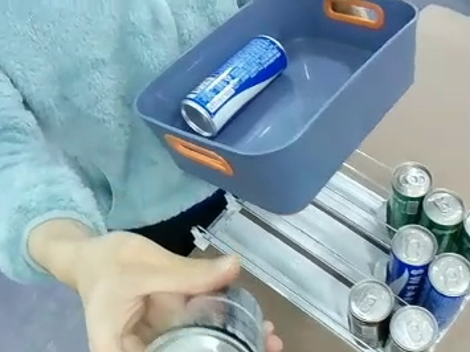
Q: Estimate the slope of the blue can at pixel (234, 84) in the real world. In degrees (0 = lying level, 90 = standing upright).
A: 1 degree
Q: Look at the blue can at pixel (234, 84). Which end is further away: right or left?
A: The right end
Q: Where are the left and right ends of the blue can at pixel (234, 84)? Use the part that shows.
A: (189, 126) and (279, 44)
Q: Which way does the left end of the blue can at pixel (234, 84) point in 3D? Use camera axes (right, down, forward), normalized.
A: [-0.64, 0.69, -0.34]
